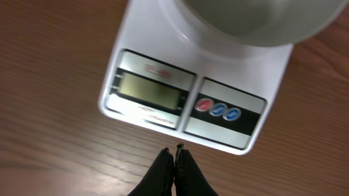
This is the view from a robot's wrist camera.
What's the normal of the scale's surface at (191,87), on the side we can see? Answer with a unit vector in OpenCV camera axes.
[0.09, 0.18, -0.98]

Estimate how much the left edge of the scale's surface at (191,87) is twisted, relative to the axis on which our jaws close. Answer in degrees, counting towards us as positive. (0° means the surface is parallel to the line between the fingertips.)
6

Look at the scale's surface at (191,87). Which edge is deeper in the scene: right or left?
The right edge.

